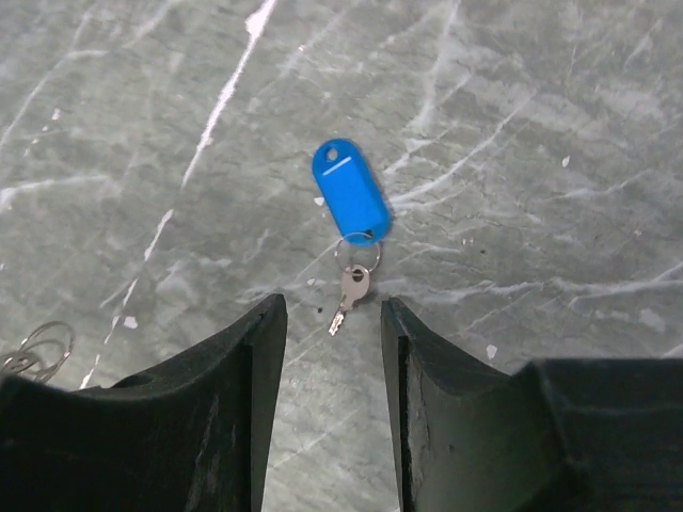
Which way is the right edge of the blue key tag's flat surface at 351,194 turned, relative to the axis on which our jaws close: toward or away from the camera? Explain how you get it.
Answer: Normal (right, down, forward): [-0.38, -0.06, -0.92]
Line between the fingertips: [1.00, 0.01, -0.02]
Result: Toward the camera.
